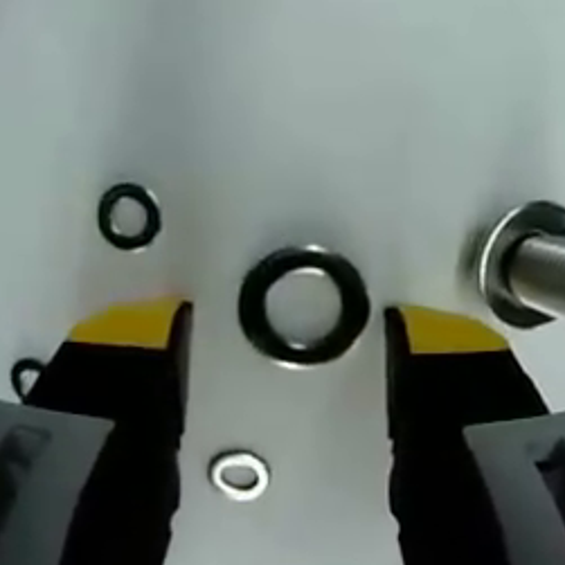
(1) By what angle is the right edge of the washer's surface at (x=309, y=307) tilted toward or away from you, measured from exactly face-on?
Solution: 4° away
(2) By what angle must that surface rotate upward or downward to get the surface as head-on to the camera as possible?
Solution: turn it 15° up
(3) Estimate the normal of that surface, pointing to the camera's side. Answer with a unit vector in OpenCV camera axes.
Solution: (0.00, 0.20, -0.98)
